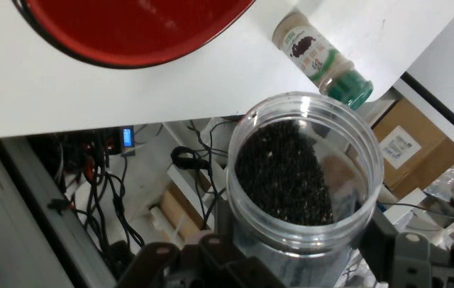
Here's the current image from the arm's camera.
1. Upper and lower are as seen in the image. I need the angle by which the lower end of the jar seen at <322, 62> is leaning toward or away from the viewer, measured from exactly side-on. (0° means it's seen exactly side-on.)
23° toward
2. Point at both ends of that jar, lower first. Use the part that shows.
<363, 103> and <282, 20>
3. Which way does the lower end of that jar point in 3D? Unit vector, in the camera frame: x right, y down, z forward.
x=0.57, y=0.72, z=-0.39
